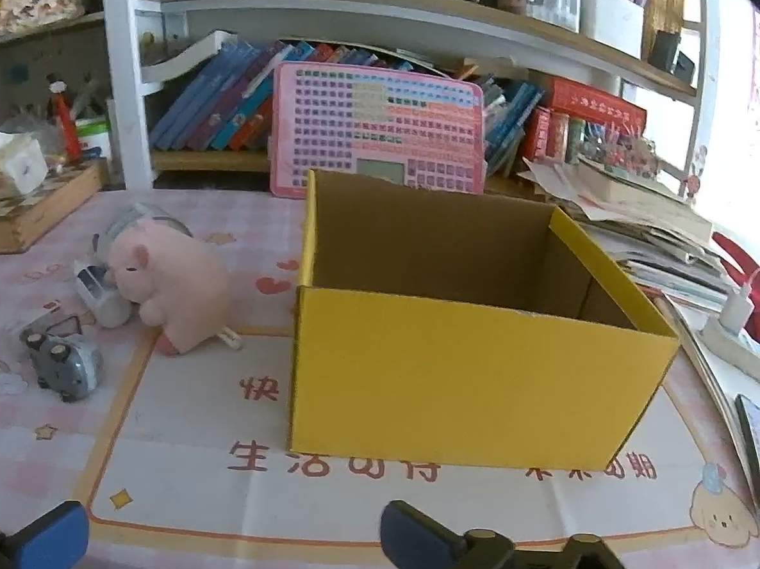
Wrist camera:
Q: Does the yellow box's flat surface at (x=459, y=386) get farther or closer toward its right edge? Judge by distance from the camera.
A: Farther
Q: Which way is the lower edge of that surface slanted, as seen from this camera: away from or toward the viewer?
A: Away from the viewer
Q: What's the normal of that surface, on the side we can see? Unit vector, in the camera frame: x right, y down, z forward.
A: [0.09, 0.50, -0.86]
